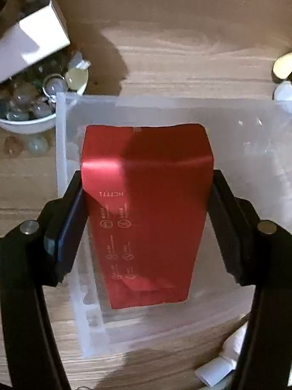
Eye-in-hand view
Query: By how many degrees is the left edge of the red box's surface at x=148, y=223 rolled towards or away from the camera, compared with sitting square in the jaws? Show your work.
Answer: Normal (right, down, forward): x=0.04, y=0.61, z=-0.79
Line between the fingertips: x=1.00, y=0.00, z=0.00
Result: towards the camera by 2 degrees
